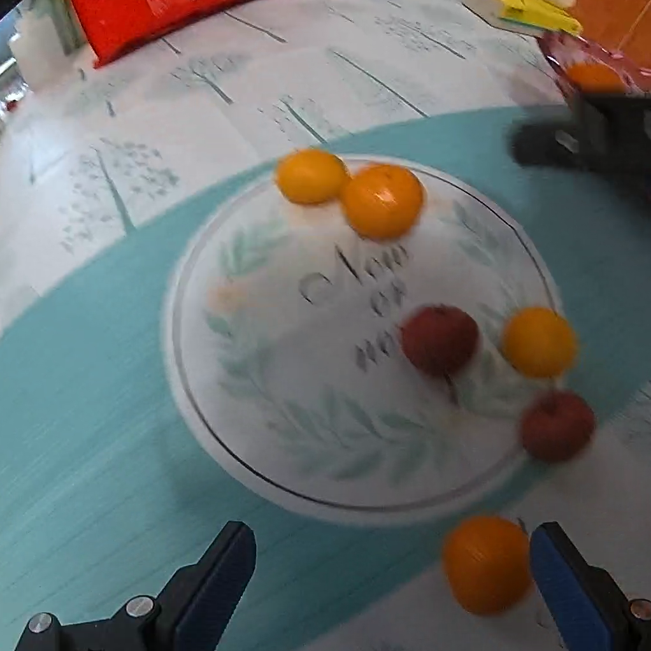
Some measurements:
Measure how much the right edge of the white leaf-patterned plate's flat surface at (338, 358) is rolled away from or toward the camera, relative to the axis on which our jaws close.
8° away
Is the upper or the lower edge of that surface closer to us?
lower
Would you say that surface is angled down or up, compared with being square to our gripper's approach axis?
up
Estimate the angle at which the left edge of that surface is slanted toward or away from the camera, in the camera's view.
2° toward
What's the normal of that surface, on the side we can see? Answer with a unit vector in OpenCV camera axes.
(0.00, -0.42, -0.91)
